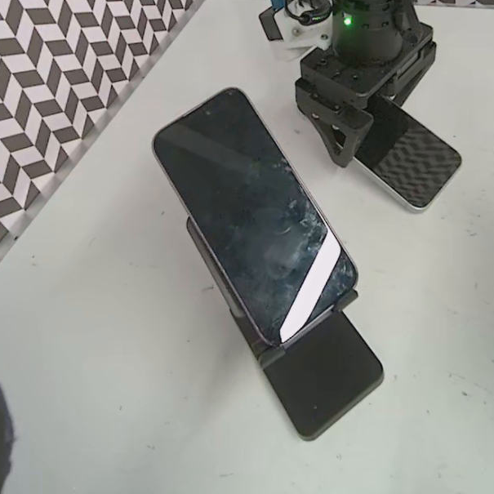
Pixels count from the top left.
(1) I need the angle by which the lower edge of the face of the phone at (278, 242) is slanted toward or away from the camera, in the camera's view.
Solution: 5 degrees toward the camera.
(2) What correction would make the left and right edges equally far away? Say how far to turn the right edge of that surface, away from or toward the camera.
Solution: Turn it 8 degrees toward the camera.
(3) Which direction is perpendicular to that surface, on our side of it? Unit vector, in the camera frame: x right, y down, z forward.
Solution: [0.09, -0.07, -0.99]
